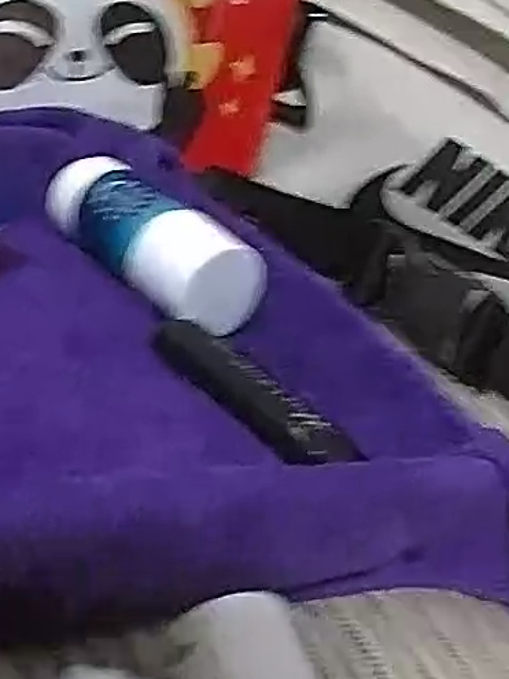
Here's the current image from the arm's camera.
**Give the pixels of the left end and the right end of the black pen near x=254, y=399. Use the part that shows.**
x=156, y=328 and x=348, y=475

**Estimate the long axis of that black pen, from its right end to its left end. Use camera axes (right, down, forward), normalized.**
[-0.76, -0.49, 0.41]

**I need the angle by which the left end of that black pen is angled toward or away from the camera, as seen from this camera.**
23° away from the camera

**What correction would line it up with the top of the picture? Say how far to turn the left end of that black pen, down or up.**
turn it 37° down

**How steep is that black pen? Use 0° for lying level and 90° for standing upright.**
2°

